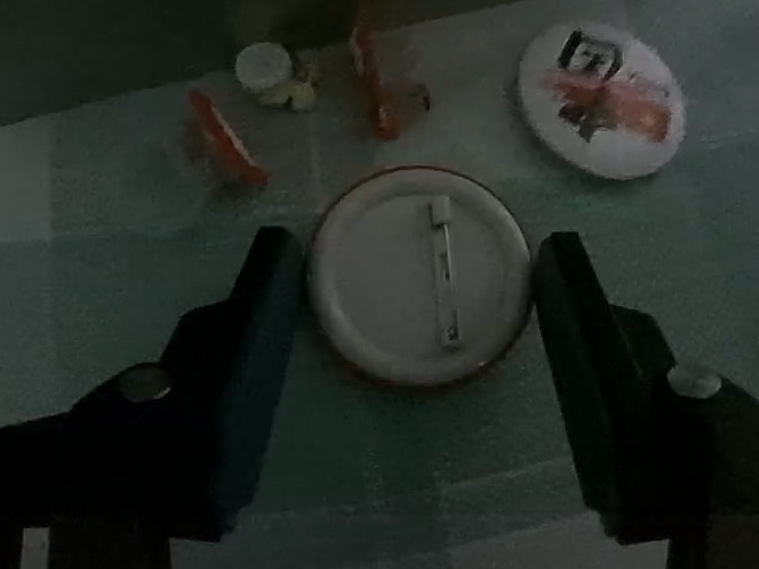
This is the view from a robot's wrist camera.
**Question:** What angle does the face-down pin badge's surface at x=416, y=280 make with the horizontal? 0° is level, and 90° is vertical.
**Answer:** 4°

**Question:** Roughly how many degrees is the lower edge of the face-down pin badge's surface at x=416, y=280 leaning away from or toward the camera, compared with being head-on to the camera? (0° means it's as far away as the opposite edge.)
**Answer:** 11° toward

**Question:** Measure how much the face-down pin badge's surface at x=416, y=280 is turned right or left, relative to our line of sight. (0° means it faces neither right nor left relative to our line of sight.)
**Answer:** 4° right

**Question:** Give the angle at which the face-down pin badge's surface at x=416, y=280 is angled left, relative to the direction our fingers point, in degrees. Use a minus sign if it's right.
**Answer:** -4

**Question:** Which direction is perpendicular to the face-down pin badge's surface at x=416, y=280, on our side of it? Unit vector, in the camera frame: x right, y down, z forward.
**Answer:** (0.02, -0.19, -0.98)

